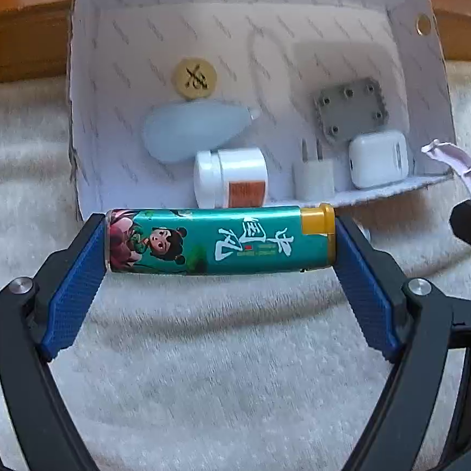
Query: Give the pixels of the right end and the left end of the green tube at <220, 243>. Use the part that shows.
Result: <335, 236> and <105, 241>
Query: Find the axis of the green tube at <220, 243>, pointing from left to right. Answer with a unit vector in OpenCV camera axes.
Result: (1.00, -0.03, 0.04)
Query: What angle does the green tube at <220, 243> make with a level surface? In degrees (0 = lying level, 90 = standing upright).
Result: 5°
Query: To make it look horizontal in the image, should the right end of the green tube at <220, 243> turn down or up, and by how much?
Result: turn it down by 1°
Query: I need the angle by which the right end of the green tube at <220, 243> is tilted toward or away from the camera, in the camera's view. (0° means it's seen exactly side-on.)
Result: 0°
